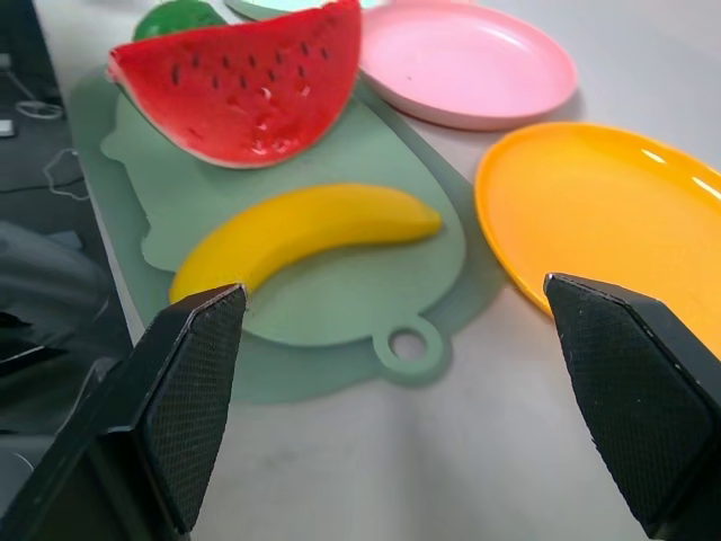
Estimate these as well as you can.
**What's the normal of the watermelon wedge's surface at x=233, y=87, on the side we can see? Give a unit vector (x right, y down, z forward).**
(0.64, 0.31, -0.70)

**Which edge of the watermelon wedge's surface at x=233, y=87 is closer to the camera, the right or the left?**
left

